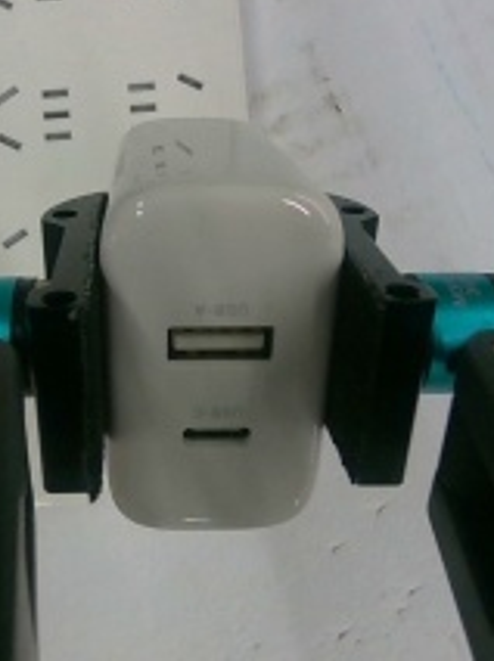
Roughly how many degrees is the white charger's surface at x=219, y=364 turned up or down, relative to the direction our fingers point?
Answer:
Down by 1 degree
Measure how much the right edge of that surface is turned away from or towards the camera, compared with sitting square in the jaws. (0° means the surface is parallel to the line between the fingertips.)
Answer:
0 degrees
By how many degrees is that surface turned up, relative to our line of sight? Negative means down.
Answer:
-26
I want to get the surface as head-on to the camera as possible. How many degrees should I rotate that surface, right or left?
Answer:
Turn it left by 7 degrees
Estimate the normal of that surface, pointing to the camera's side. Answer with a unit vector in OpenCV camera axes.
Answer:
(0.14, 0.38, -0.91)
